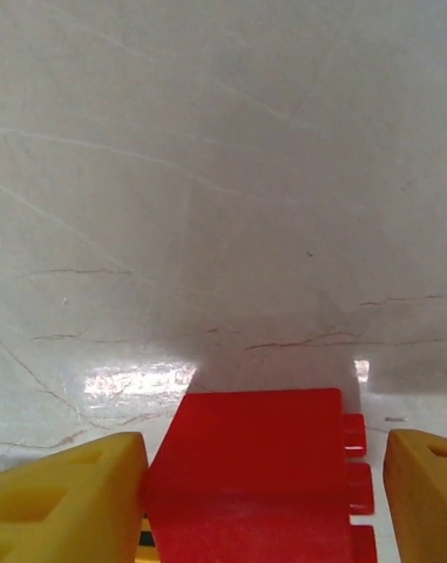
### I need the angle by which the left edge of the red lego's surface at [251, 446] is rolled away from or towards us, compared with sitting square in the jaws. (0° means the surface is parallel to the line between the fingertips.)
Away by 6 deg

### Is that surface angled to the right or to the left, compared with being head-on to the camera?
Left

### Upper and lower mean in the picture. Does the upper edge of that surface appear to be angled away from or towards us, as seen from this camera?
Away

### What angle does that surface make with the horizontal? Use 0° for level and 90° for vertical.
89 deg

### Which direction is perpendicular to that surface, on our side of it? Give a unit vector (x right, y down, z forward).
[-0.14, -0.93, -0.34]

